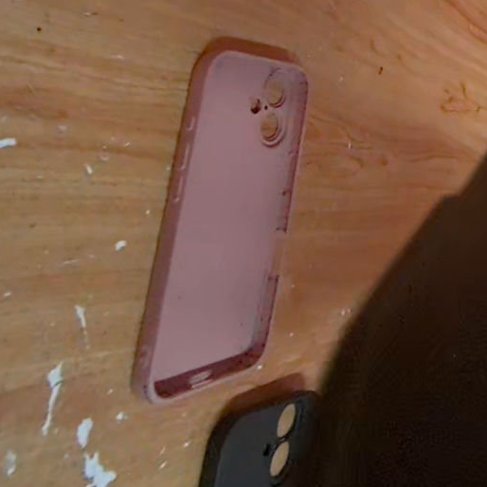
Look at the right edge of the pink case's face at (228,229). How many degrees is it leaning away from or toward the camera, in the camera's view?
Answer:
48 deg away.
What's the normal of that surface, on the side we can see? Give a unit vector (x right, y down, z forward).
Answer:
(0.75, 0.12, -0.65)
